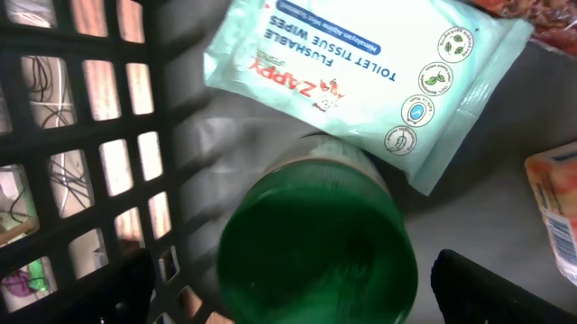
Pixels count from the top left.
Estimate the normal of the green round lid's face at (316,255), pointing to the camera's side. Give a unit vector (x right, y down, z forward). (-0.15, 0.23, -0.96)
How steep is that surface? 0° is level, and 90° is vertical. 1°
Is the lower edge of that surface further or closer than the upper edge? further
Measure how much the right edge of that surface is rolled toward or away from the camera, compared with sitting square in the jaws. 8° toward the camera
